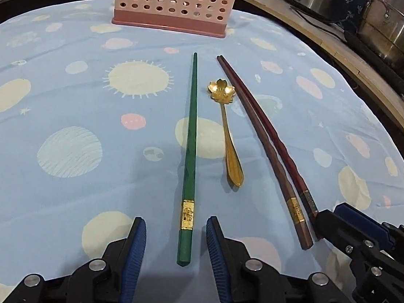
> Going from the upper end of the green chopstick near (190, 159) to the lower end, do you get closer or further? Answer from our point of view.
closer
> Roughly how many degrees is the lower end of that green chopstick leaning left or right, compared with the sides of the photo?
left by 3°
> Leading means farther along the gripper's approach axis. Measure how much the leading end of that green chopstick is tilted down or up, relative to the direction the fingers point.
up by 38°
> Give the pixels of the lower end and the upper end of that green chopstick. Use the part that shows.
(183, 266) and (195, 53)
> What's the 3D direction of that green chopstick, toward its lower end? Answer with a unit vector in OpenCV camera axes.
[-0.01, 0.76, -0.65]
